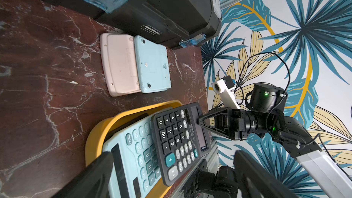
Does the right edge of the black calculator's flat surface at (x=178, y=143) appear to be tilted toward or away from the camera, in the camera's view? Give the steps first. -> Normal (right, down, forward): (0.68, -0.23, -0.69)
Result: away
